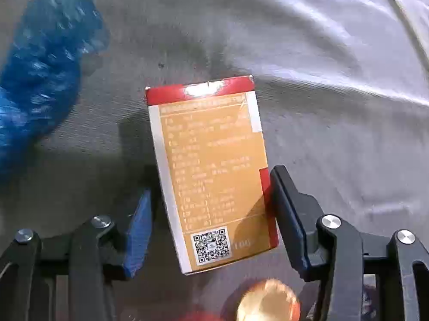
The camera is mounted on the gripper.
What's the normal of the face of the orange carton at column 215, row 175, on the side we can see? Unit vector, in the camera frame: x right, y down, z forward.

[0.26, 0.04, -0.97]

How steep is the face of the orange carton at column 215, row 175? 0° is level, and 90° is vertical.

2°

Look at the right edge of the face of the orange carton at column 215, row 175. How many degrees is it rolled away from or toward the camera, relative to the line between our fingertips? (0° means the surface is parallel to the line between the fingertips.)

Away by 14°

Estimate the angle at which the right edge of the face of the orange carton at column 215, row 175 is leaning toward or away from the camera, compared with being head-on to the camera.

Away by 15°

